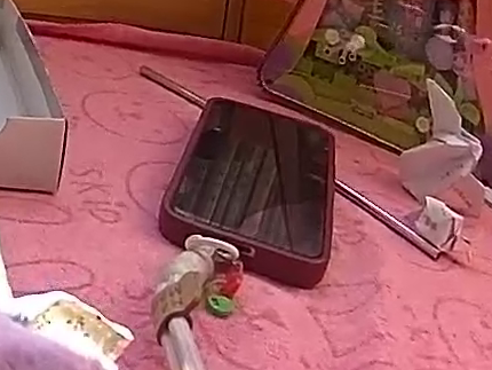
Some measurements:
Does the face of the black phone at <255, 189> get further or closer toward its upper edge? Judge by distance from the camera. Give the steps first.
Normal (right, down, forward): [0.24, -0.88, -0.41]
Result: further
